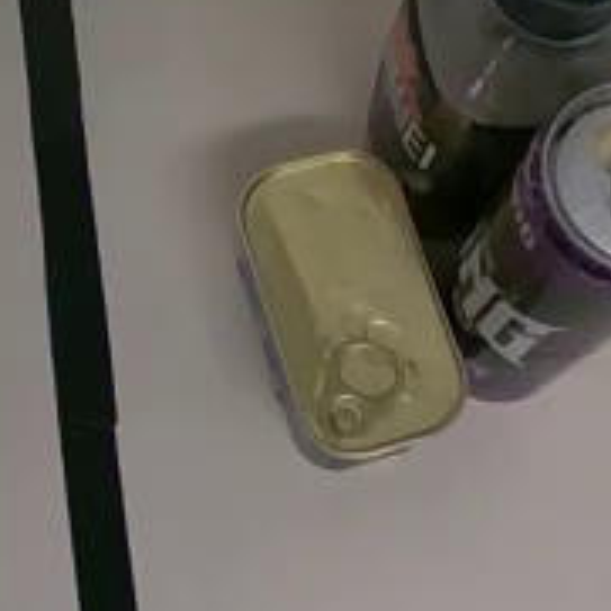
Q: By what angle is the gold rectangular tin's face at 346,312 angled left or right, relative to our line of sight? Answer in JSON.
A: {"direction": "right", "degrees": 5}
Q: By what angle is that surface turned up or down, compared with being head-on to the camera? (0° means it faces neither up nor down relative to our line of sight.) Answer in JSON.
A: {"direction": "up", "degrees": 14}
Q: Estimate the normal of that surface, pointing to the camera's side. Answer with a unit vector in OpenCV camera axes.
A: (0.06, -0.24, -0.97)
